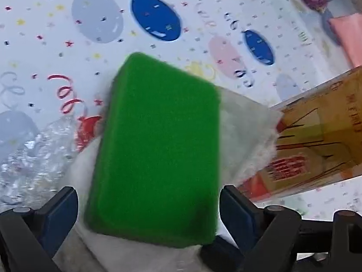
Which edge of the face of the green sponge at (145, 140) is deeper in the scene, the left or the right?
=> The right edge.
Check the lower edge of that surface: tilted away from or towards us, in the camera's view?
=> Towards us.
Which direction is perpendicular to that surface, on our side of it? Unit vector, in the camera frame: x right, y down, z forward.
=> x=0.32, y=-0.47, z=-0.83
